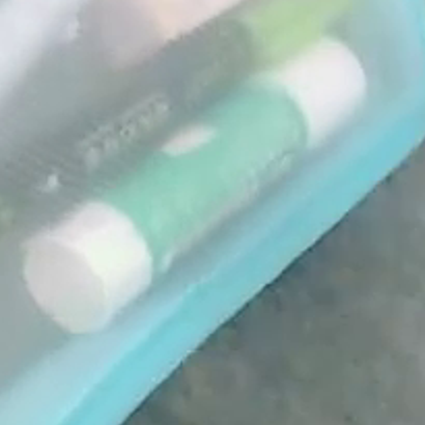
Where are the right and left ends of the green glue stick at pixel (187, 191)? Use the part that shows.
(357, 57) and (40, 308)
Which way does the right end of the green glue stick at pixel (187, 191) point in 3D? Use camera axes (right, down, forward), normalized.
x=0.62, y=-0.51, z=0.60
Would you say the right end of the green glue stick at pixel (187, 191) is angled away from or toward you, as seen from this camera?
away from me
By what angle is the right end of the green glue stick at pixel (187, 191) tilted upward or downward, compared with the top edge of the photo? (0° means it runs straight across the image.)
upward by 38 deg
